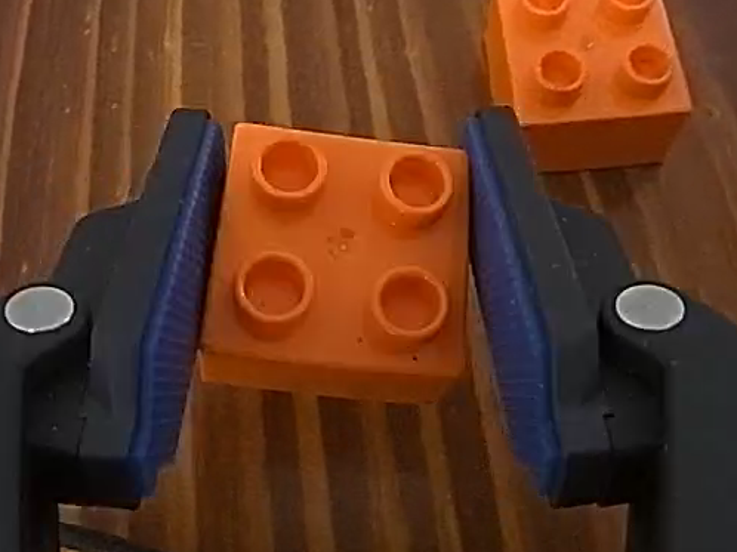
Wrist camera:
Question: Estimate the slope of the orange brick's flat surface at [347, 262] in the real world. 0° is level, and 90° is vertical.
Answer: 10 degrees

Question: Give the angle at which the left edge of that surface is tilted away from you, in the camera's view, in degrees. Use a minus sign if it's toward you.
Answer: -5

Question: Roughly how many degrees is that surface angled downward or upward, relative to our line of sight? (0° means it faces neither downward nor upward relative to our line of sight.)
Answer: 13 degrees up

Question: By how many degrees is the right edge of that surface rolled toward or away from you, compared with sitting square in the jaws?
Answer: 4 degrees away

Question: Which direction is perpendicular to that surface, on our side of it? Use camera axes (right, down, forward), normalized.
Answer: (0.11, -0.22, -0.97)

